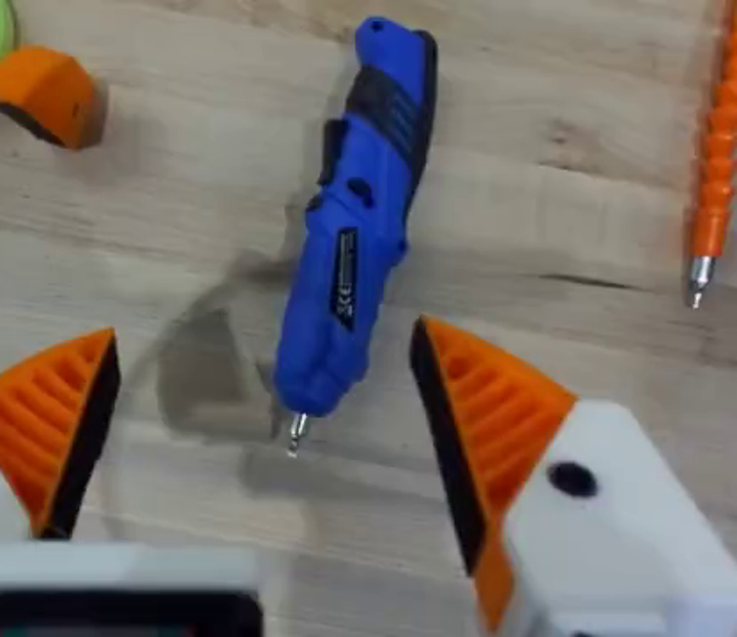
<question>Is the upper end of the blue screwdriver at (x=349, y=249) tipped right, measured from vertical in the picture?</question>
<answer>yes</answer>
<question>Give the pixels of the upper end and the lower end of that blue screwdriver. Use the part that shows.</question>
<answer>(x=412, y=24) and (x=291, y=455)</answer>
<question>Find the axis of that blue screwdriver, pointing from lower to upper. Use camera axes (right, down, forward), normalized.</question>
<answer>[0.27, -0.96, 0.05]</answer>
